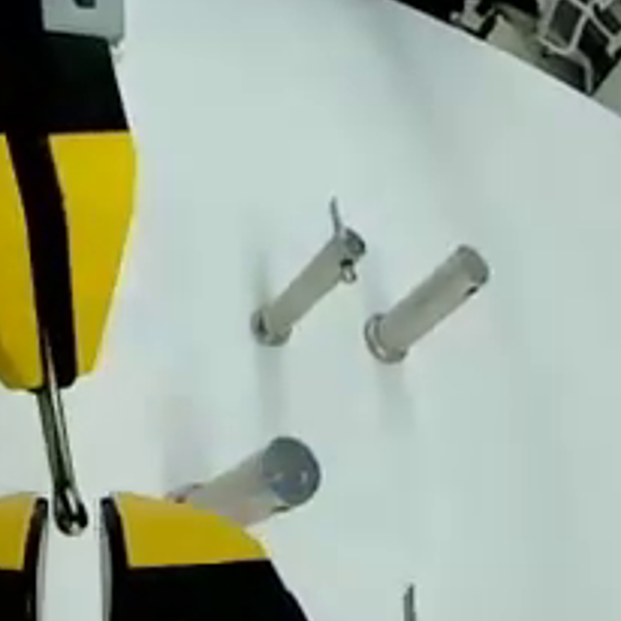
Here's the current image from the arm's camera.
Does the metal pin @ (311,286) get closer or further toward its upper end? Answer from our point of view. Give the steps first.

Ends: upper (364,231); lower (257,338)
Axis, lower to upper (right, down, forward): (0.54, -0.49, -0.68)
Result: Closer

